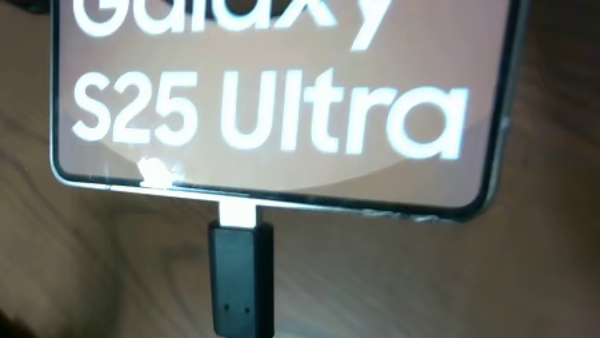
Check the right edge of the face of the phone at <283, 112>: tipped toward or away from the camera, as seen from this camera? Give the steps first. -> Normal (right, down, forward): (-0.17, 0.00, -0.99)
Result: Toward.
